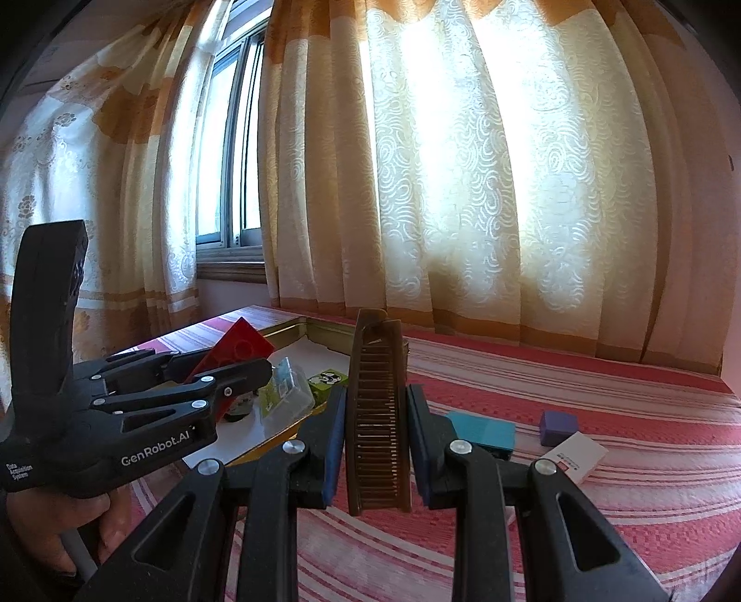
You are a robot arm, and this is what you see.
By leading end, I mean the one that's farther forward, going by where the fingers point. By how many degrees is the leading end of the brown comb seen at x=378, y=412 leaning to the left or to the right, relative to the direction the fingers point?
1° left
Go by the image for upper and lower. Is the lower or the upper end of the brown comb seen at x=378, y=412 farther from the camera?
upper
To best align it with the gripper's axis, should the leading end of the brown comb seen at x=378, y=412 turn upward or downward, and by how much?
turn it 34° down
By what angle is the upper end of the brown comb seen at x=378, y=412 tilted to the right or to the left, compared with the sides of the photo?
2° left
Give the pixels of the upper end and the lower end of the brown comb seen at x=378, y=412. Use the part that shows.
x=375, y=308 and x=381, y=516
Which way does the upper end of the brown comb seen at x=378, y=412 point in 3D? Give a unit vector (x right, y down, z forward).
[-0.01, -0.70, 0.71]
